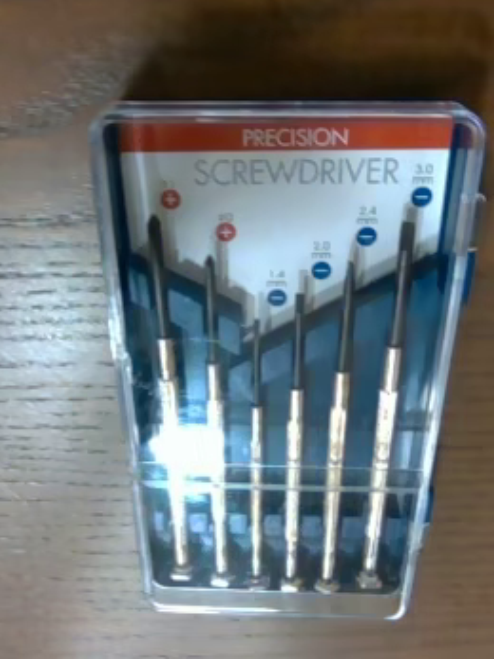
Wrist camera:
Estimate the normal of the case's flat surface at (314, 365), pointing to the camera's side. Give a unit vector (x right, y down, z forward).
(-0.05, 0.42, -0.90)

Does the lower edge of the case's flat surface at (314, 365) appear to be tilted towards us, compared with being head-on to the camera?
no

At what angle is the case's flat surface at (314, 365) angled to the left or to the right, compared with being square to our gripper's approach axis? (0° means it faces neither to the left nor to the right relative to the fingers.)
to the left by 2°

